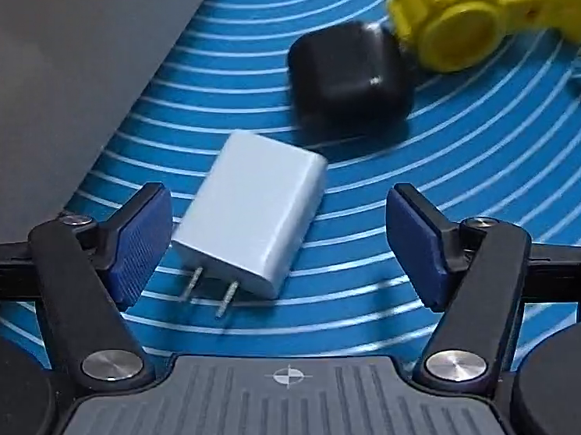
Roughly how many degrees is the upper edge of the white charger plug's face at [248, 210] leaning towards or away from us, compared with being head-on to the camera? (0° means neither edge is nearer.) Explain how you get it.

Normal (right, down, forward): [-0.07, -0.43, -0.90]
Result: 26° away.

